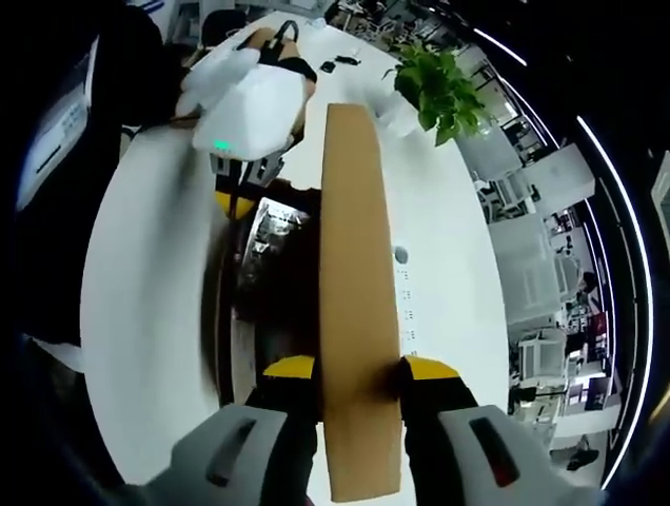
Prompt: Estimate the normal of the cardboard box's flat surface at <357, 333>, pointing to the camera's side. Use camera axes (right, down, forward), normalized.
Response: (0.00, -0.37, -0.93)

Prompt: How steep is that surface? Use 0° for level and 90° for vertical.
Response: 28°

